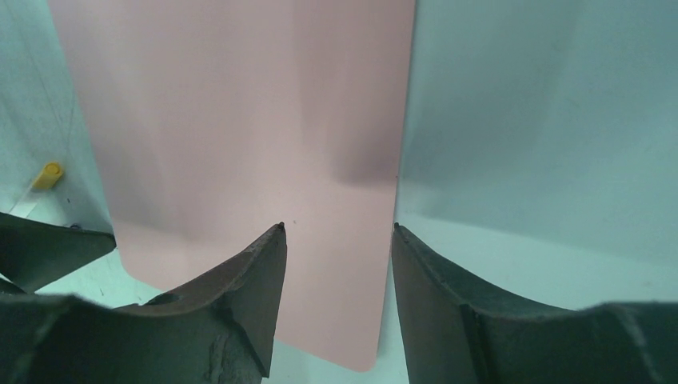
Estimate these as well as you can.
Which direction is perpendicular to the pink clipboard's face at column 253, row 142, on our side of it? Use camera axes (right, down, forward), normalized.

(-0.41, 0.39, -0.82)

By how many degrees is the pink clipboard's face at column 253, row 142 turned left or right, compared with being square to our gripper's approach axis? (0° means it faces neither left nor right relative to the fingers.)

26 deg left

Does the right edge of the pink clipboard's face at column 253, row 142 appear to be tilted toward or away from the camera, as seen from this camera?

toward the camera

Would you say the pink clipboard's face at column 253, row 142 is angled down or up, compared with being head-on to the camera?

down

